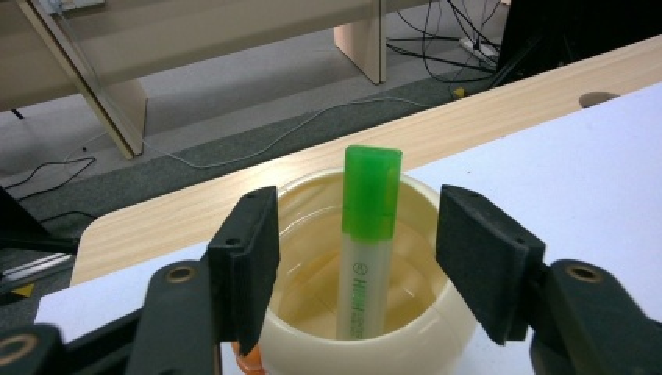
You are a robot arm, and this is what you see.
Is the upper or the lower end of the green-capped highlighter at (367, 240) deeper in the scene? the lower end
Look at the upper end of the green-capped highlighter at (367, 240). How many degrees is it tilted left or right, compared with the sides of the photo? right by 5 deg
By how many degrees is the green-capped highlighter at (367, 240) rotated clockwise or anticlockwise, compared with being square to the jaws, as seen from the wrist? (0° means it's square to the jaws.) clockwise by 2 deg
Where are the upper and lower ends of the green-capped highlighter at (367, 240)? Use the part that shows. (375, 147) and (358, 340)
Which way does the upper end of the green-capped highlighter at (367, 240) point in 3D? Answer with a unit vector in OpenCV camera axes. x=0.04, y=-0.94, z=-0.33
